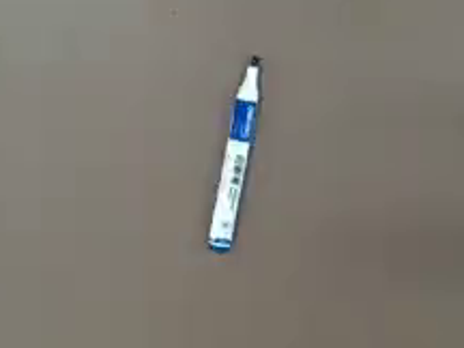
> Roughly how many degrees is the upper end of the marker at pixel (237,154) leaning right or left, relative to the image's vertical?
11° right.
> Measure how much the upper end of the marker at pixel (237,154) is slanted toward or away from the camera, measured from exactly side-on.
7° toward.
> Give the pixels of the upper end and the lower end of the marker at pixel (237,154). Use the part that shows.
(256,56) and (217,251)
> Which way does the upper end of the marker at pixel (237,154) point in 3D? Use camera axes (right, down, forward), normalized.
x=0.19, y=-0.97, z=-0.14
